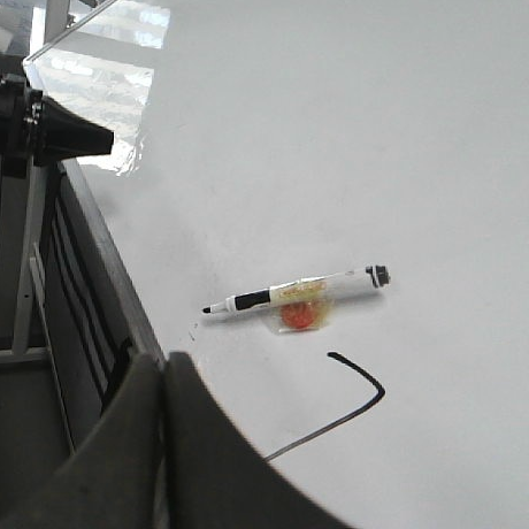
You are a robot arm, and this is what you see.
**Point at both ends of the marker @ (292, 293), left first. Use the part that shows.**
(202, 310) and (389, 276)

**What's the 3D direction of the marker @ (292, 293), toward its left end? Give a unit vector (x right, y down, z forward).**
[-0.96, 0.21, 0.21]

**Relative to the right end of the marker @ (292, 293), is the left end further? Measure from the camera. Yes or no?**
yes

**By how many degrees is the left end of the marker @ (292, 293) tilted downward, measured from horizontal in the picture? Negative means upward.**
10

